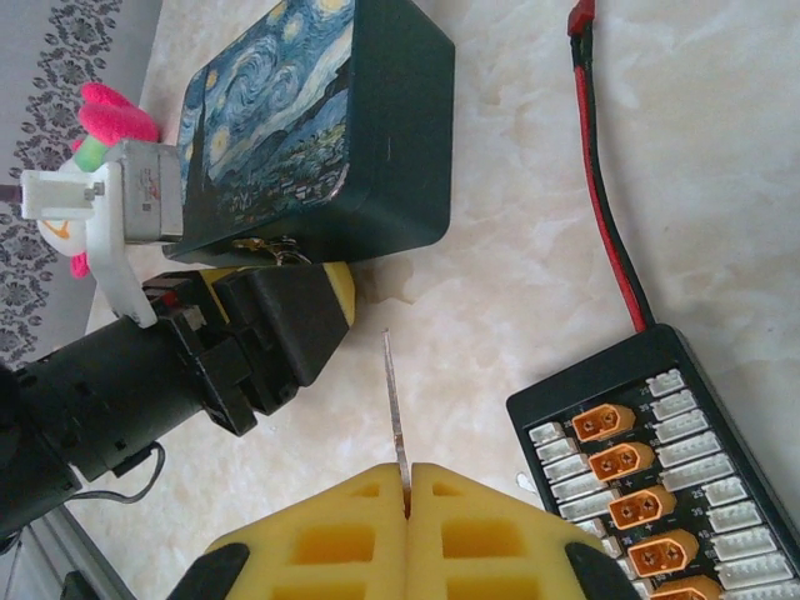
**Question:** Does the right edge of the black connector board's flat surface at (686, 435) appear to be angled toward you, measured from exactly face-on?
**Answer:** Yes

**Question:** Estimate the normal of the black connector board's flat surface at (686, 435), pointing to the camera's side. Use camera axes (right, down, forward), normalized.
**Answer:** [-0.66, -0.18, -0.73]

